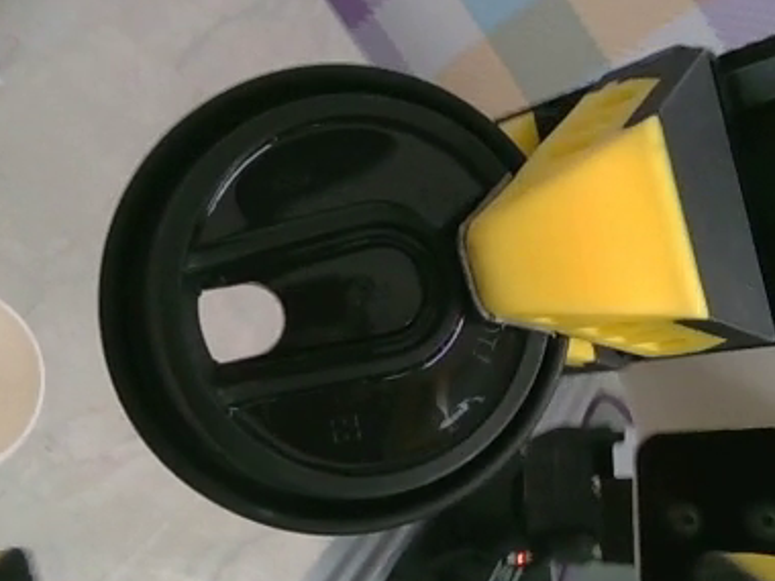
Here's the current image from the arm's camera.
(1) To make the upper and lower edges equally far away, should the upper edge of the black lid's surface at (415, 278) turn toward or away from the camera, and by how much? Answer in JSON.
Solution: {"turn": "toward", "degrees": 2}
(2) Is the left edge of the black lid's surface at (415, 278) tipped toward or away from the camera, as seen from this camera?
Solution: Toward.
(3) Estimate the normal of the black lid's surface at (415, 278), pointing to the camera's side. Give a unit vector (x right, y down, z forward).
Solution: (0.24, -0.02, -0.97)
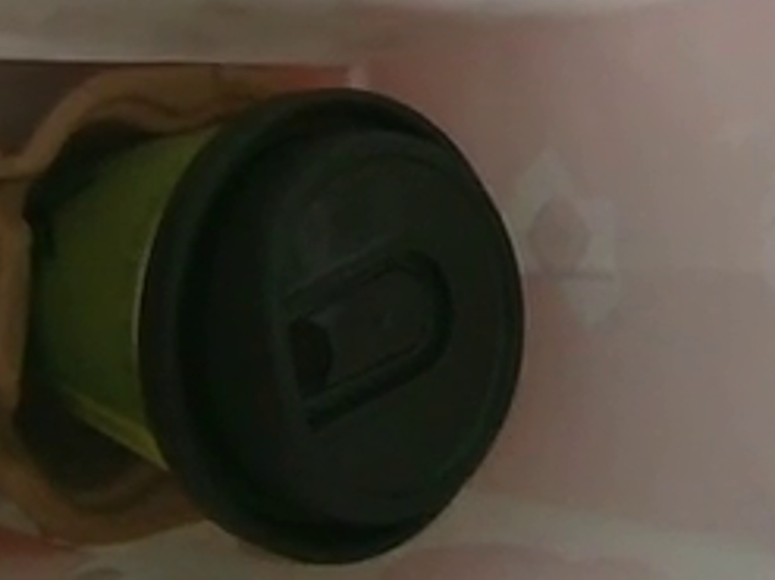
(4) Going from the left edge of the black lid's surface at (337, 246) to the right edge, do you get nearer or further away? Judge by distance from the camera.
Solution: Further away.
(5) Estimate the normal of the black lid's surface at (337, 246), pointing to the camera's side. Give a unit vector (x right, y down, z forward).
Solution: (0.63, 0.07, -0.78)
